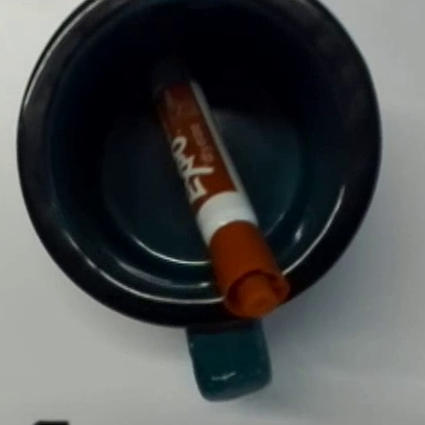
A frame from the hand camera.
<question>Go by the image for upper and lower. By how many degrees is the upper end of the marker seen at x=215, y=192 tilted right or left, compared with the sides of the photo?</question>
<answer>Left by 21°.</answer>
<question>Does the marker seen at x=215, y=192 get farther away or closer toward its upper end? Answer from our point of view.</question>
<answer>Farther away.</answer>
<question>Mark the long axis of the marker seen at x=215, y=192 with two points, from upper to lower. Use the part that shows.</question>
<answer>x=164, y=61 and x=263, y=316</answer>
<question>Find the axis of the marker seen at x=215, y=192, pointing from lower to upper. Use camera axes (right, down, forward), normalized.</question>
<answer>[-0.25, -0.64, 0.73]</answer>
